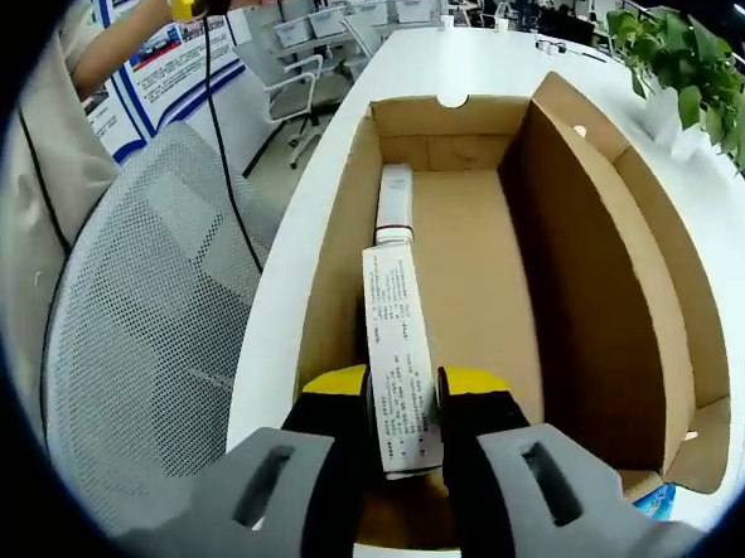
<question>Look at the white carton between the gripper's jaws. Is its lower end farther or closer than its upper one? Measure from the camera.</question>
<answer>closer</answer>
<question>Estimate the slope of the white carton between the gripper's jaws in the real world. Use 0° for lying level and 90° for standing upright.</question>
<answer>5°</answer>
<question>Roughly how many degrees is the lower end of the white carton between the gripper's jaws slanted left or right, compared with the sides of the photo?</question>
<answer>right by 6°</answer>
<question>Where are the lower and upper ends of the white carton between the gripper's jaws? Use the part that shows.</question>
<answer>(412, 476) and (389, 243)</answer>
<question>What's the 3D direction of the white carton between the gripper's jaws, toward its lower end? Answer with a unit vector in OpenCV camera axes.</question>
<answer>x=0.03, y=0.82, z=-0.57</answer>
